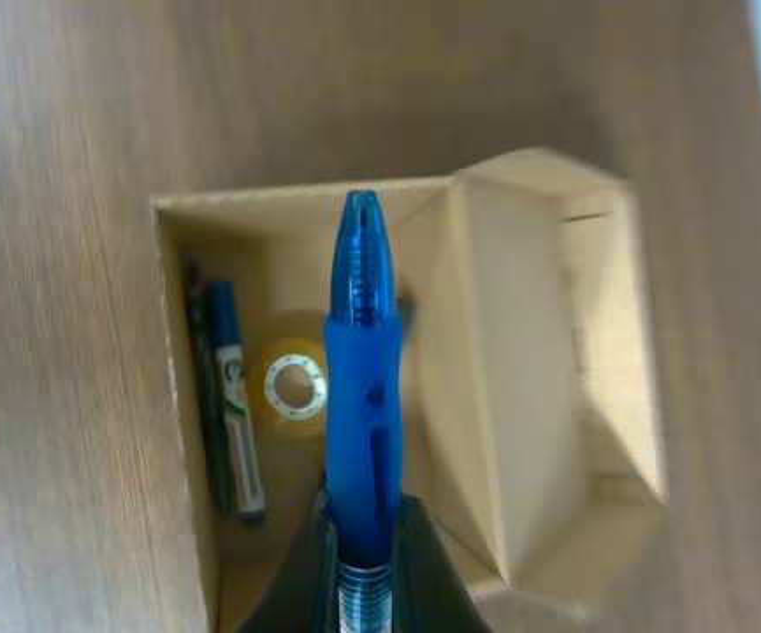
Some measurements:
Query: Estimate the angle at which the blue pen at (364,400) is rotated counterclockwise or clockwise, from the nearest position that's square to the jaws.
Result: 0 degrees
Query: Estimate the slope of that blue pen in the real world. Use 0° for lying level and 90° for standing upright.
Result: 11 degrees
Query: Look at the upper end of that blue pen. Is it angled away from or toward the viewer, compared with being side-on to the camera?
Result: Toward the viewer
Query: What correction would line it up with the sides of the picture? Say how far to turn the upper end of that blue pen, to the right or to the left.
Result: 0 degrees
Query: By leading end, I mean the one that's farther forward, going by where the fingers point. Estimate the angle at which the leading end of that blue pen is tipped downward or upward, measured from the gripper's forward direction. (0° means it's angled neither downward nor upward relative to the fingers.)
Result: Upward by 75 degrees
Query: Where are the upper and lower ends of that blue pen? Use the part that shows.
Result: (364,192) and (363,630)
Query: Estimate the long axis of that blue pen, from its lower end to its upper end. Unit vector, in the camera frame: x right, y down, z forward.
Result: [0.01, -0.99, -0.16]
